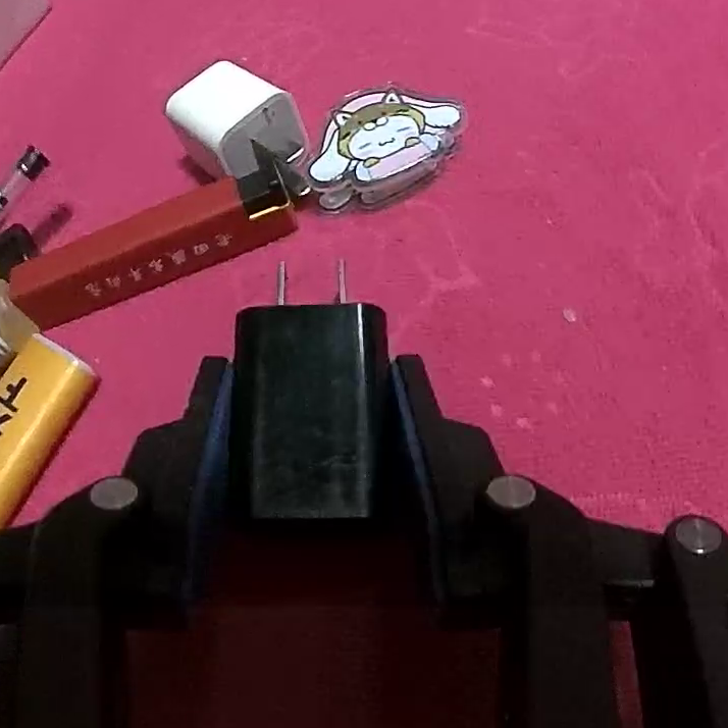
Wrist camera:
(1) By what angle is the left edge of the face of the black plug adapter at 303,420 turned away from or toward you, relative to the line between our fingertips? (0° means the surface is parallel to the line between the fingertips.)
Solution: away by 3 degrees
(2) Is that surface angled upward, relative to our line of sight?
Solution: yes
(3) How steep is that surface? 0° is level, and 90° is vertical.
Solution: 14 degrees
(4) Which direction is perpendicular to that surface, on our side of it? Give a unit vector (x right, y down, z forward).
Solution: [0.02, -0.31, -0.95]
